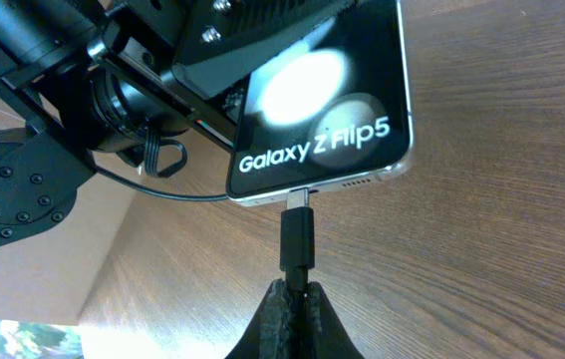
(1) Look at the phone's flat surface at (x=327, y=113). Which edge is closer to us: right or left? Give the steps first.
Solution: Normal (right, down, forward): (-0.55, -0.37, -0.75)
Result: The right edge
